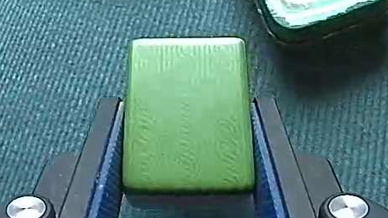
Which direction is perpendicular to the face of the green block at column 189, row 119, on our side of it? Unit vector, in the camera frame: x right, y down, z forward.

[-0.04, -0.40, -0.92]

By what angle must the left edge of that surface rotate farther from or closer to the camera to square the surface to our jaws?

turn it 3 degrees closer to the camera

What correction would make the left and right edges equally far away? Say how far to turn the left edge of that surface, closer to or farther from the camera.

turn it 3 degrees closer to the camera

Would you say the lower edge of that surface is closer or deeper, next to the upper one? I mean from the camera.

closer

